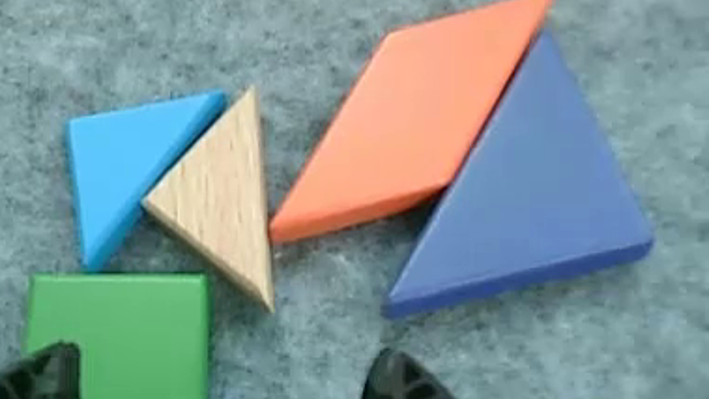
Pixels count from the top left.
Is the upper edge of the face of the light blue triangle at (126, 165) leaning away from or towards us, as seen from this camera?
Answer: away
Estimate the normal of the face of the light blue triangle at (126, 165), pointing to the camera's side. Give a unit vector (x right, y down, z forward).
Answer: x=0.07, y=-0.39, z=-0.92
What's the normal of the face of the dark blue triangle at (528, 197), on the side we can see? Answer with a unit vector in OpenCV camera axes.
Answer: x=0.02, y=-0.41, z=-0.91
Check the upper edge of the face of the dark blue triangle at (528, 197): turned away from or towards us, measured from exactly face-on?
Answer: away
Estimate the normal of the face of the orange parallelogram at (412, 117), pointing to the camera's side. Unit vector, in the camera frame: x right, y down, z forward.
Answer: x=0.03, y=-0.40, z=-0.92
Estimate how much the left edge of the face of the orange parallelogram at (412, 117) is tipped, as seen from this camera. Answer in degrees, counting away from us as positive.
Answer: -6
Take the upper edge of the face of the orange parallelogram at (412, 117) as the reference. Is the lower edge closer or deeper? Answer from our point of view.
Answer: closer
